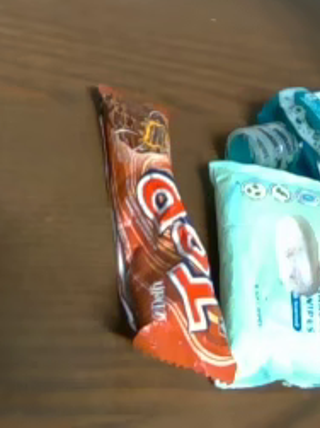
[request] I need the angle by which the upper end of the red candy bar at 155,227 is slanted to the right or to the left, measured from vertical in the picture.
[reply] left by 11°
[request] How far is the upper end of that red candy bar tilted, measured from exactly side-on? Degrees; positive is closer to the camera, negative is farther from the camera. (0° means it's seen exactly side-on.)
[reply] -32
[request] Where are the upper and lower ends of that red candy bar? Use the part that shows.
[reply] 127,81 and 186,390
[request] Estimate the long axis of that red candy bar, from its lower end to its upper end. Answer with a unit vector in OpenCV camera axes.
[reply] (-0.16, -0.85, 0.51)
